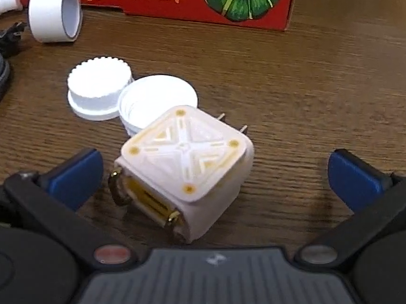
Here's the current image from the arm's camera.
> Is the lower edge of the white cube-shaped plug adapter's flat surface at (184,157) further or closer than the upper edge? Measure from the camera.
Closer.
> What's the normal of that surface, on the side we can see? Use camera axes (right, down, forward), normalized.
[0.00, -0.62, -0.79]
